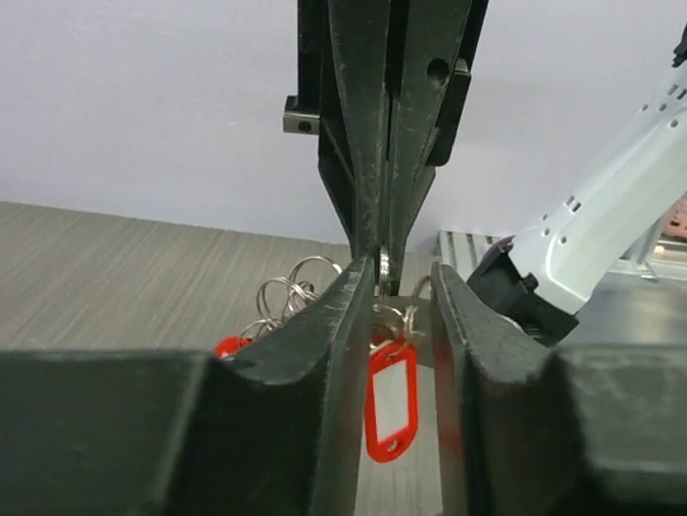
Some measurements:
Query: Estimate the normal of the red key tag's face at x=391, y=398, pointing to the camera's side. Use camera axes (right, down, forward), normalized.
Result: [0.21, -0.35, -0.91]
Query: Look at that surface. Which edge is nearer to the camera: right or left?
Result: Left.
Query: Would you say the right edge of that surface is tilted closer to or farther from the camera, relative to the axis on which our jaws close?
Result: Farther.
